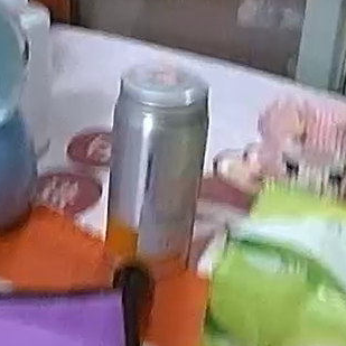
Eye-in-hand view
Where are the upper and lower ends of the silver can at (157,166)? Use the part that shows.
(166,63) and (146,268)

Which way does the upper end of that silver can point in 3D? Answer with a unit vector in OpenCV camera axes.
[0.10, -0.91, -0.40]

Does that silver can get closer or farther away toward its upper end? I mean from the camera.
Closer.

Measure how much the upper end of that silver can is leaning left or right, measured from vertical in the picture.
6 deg right.

